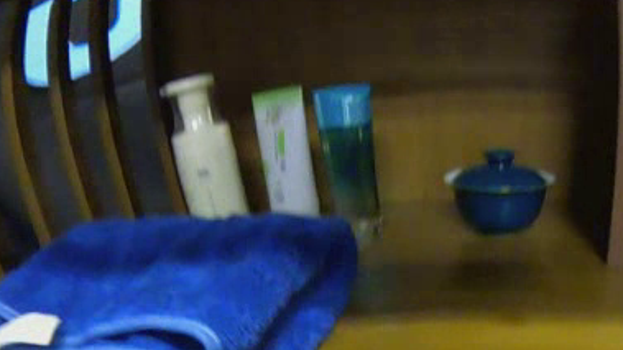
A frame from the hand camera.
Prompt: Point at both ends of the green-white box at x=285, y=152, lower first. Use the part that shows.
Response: x=295, y=218 and x=277, y=88

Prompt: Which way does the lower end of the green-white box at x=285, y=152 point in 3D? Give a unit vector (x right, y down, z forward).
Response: x=0.16, y=0.98, z=0.11

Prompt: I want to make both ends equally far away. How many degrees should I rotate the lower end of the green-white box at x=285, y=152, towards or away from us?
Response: turn it 3 degrees towards us

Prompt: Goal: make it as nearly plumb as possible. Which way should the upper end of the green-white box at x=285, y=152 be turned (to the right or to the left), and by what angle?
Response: turn it 2 degrees left

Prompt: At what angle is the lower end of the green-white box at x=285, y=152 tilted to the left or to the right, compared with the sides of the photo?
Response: 8 degrees right

